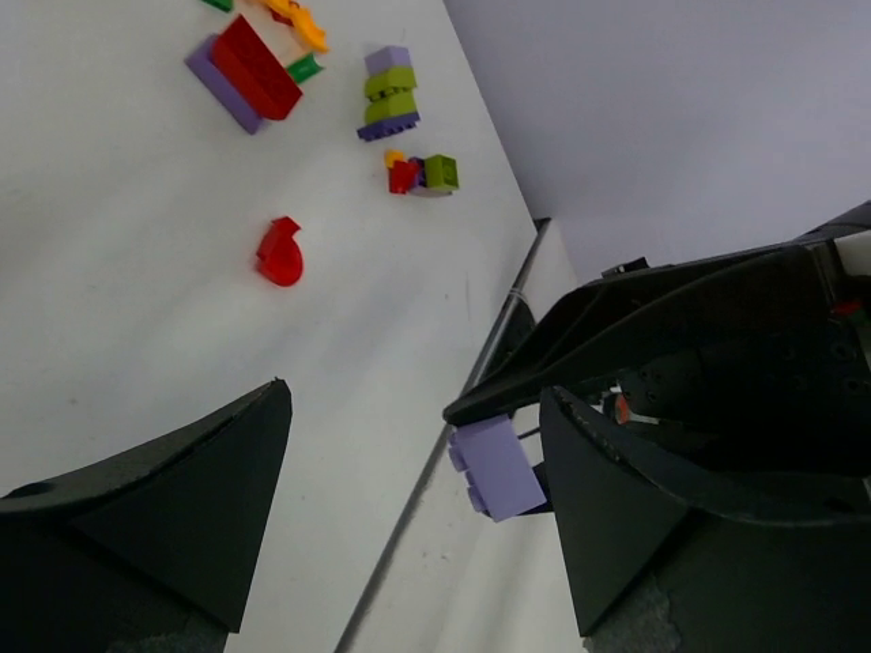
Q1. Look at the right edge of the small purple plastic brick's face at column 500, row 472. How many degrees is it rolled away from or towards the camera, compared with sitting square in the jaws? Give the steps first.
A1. Normal (right, down, forward): (-0.02, 0.12, -0.99)
Line between the fingertips: (1.00, 0.01, 0.00)
Result: Towards the camera by 1 degree.

